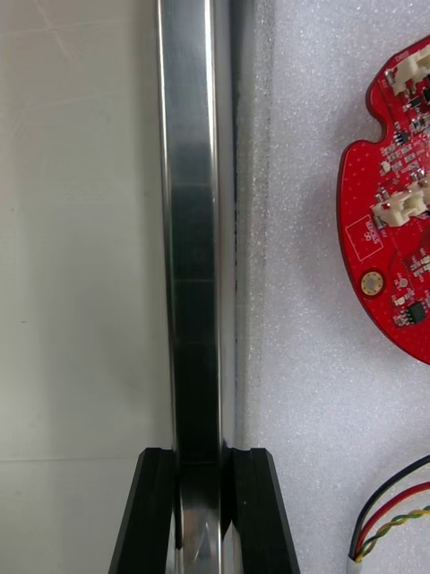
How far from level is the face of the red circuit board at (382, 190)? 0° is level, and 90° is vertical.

7°

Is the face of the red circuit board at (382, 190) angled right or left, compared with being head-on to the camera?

right

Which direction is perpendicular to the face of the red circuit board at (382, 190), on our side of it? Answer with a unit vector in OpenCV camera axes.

(0.10, 0.12, -0.99)

